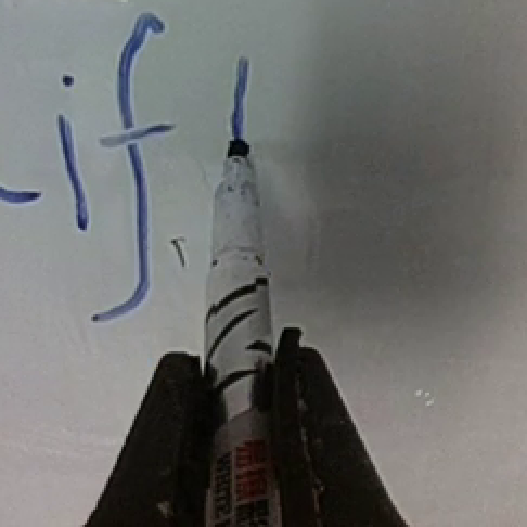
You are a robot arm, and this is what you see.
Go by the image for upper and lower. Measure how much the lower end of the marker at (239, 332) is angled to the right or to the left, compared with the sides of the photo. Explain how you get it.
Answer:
Ends: lower (242, 526); upper (236, 137)
Result: Right by 1 degree.
